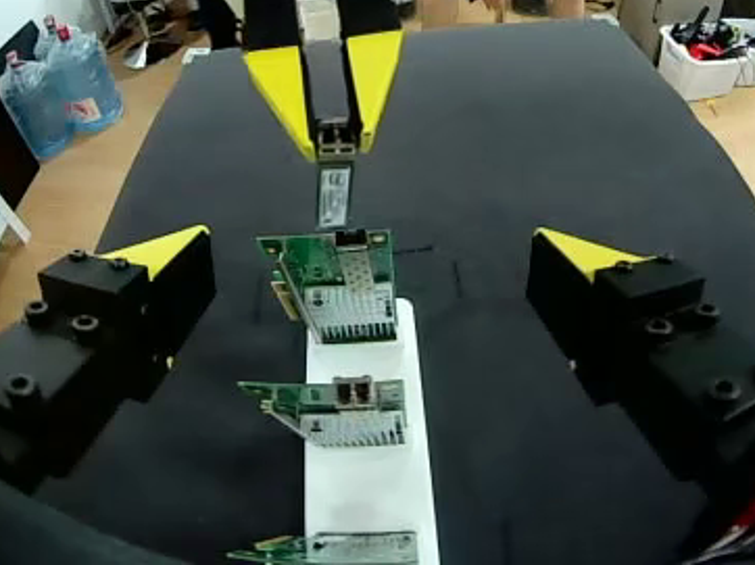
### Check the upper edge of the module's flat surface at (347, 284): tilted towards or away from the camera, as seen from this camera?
towards the camera

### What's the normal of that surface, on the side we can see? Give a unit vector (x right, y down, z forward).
[0.07, 0.87, -0.49]

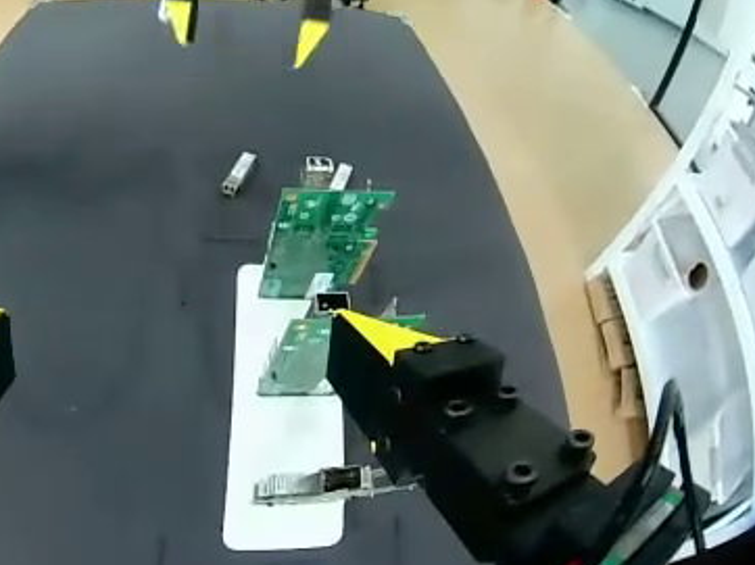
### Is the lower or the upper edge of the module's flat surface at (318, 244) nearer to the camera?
the upper edge

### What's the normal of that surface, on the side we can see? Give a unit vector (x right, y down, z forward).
[0.19, 0.86, -0.48]

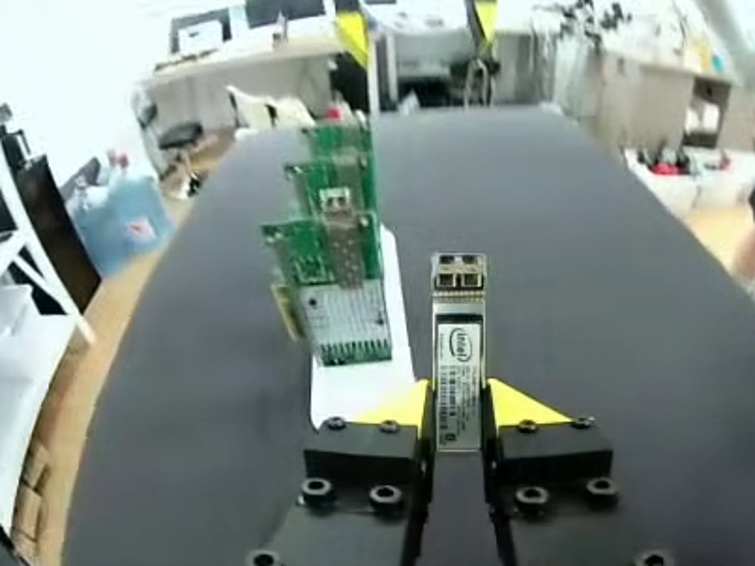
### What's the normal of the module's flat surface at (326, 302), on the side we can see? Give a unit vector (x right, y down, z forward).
[0.05, 0.61, -0.79]

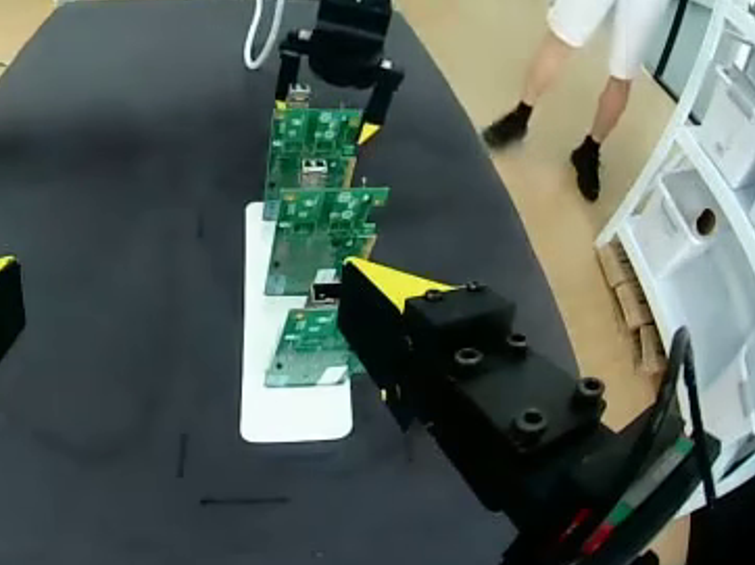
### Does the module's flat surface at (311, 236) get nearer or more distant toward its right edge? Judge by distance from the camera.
more distant

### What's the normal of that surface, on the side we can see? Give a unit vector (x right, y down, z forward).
[0.19, 0.85, -0.49]

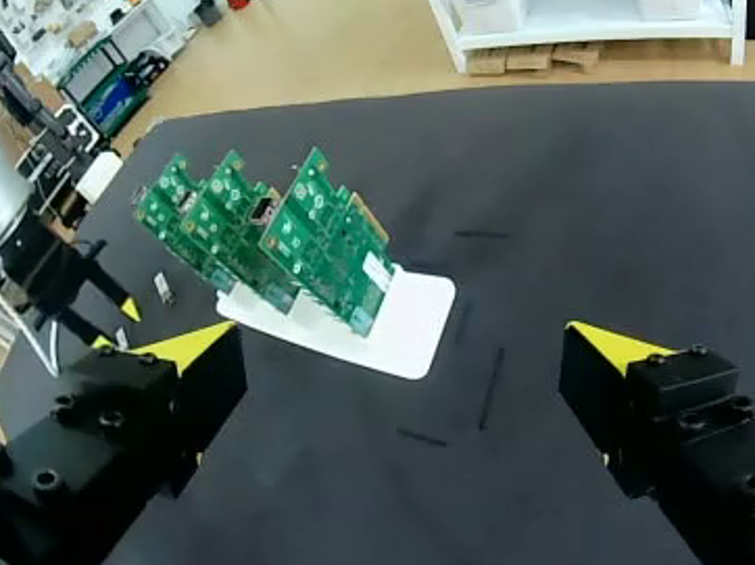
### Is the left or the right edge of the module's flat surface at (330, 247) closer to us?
the left edge

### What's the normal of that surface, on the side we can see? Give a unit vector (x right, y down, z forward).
[0.80, 0.16, -0.58]

